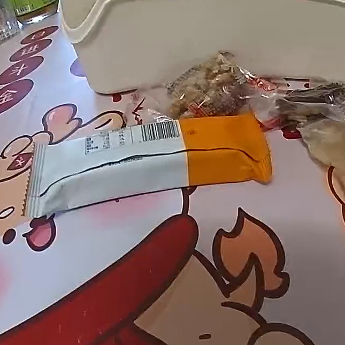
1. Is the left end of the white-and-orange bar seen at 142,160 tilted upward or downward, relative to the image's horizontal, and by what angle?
10° down
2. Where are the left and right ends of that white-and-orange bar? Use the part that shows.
18,191 and 270,148
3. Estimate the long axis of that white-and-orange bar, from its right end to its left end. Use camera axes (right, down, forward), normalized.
[-0.99, 0.14, -0.05]
